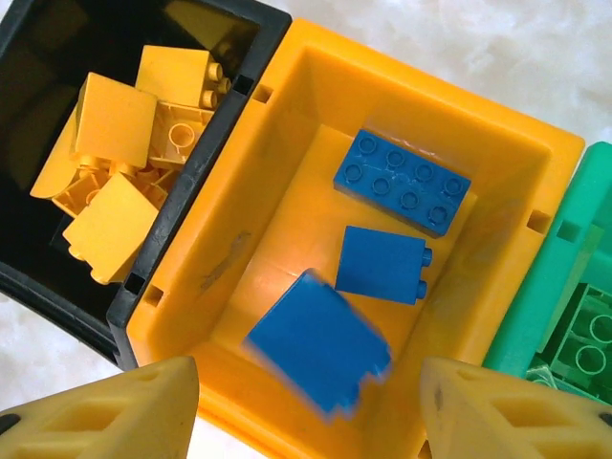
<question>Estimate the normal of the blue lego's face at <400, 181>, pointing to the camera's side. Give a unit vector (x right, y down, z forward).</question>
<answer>x=-0.13, y=-0.06, z=-0.99</answer>
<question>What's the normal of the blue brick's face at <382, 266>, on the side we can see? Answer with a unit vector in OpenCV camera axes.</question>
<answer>x=-0.12, y=-0.11, z=-0.99</answer>
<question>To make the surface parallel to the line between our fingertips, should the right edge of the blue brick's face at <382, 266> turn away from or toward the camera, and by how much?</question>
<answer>turn it away from the camera by 7°</answer>
